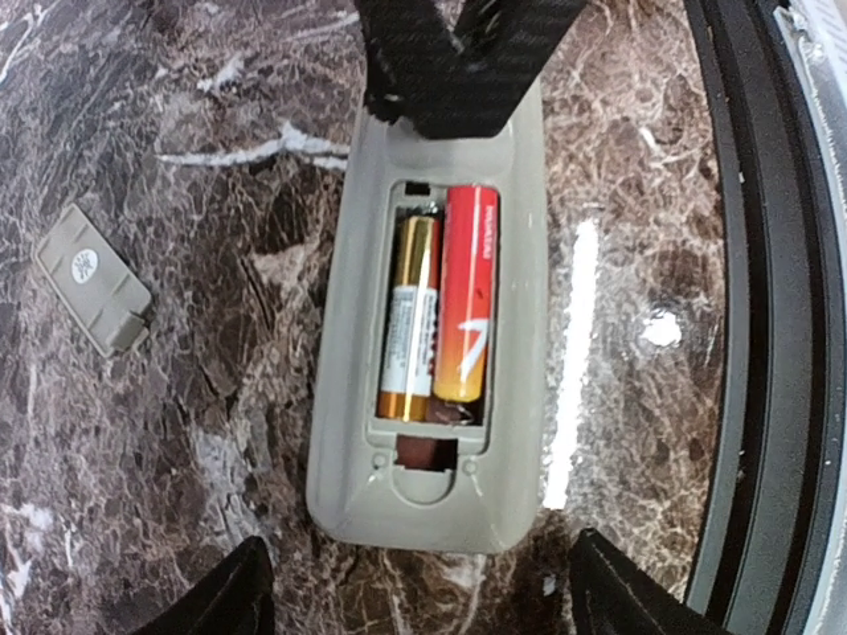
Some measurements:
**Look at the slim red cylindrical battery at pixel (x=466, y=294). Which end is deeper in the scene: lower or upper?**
upper

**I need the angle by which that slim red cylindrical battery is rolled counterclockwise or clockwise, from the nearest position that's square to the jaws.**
7 degrees clockwise

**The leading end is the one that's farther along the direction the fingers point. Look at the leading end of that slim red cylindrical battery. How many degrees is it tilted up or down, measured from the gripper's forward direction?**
62 degrees up

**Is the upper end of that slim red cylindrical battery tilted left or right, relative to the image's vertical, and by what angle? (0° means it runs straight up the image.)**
4 degrees right

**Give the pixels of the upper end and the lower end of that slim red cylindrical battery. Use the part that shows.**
(x=473, y=187) and (x=457, y=401)

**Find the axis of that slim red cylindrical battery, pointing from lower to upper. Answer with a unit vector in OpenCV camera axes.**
(0.09, -0.99, 0.07)

